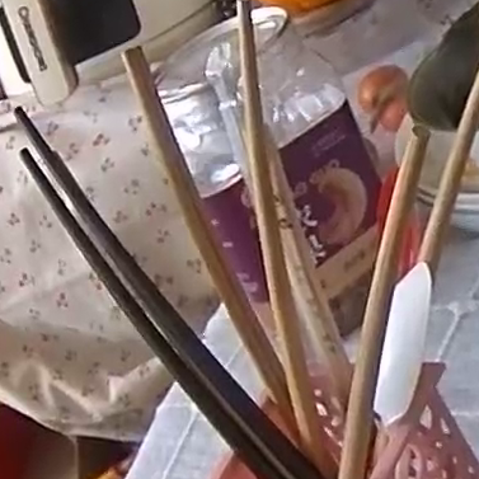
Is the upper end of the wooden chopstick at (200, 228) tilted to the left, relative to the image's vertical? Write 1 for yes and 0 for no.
1

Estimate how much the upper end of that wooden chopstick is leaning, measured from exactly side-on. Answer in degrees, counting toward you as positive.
0

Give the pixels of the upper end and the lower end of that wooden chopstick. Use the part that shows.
(129, 48) and (286, 404)

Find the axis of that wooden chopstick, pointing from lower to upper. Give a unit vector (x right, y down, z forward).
x=-0.45, y=-0.89, z=-0.03

